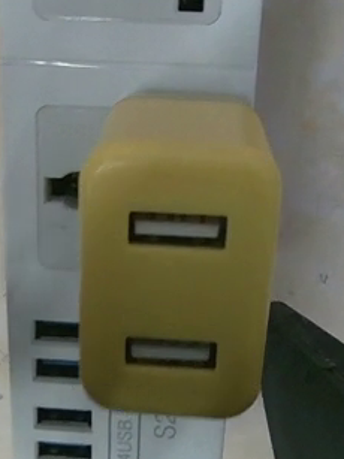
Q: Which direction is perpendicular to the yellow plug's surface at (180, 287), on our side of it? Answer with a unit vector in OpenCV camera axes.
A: [-0.03, 0.34, -0.94]
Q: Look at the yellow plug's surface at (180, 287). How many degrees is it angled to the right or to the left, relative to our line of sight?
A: 1 degree left
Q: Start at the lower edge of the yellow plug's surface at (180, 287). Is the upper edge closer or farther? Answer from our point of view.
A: Closer
